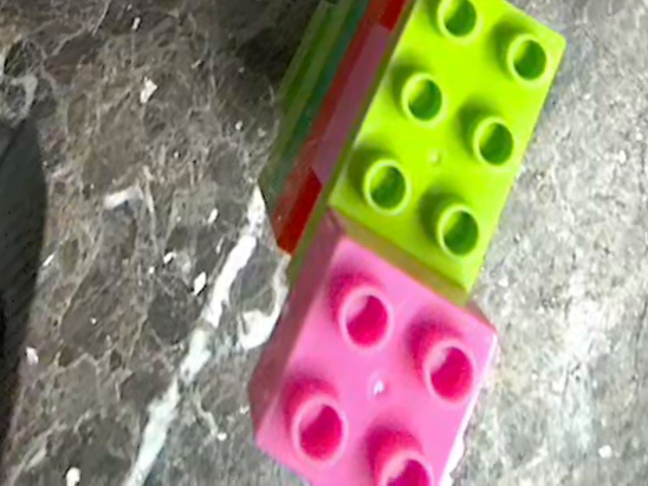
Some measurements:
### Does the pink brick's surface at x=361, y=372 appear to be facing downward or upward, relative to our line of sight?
Down

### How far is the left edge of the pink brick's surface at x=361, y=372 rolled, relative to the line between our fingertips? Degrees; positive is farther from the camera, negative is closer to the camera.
-8

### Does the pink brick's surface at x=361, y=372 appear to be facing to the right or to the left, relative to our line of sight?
Right

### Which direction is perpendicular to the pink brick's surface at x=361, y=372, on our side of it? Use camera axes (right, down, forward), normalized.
(0.12, 0.18, -0.98)

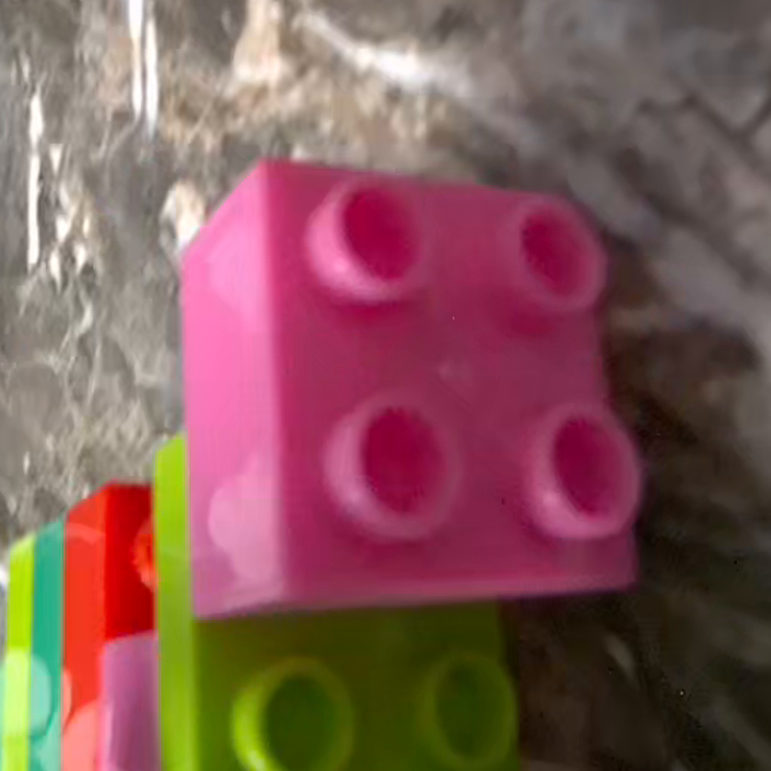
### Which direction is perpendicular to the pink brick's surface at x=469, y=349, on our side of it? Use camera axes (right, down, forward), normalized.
(0.44, -0.14, -0.88)

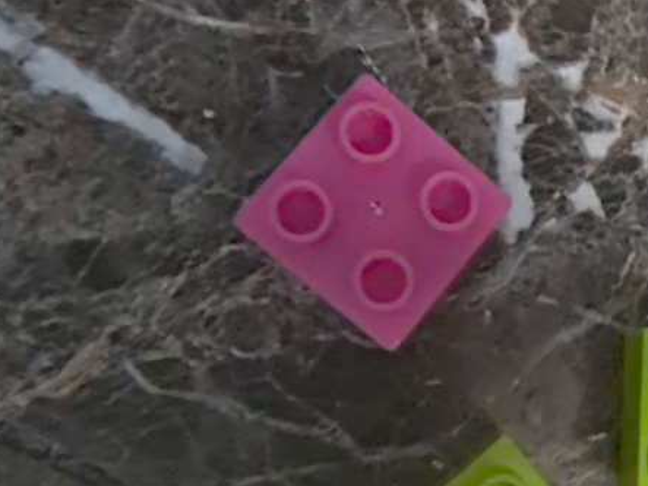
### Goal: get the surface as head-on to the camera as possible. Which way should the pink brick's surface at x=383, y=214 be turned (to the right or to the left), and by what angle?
Turn it right by 1 degree

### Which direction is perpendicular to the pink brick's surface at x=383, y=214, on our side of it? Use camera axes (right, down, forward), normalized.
(-0.06, -0.14, -0.99)

